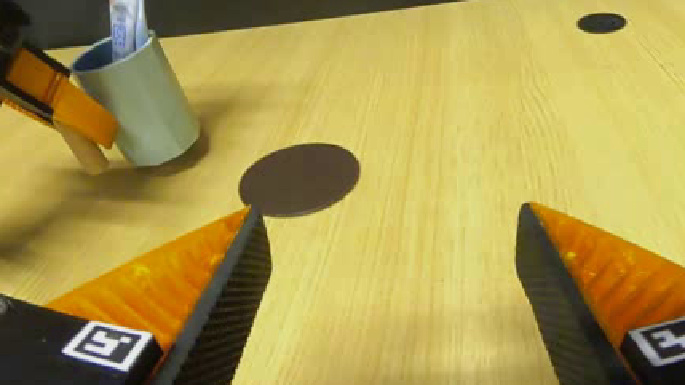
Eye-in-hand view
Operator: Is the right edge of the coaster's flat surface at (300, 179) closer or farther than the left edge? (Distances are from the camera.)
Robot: closer
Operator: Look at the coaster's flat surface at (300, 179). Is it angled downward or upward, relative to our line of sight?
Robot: up
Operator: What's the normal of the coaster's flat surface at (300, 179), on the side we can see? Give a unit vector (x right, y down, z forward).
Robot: (-0.25, -0.71, -0.66)
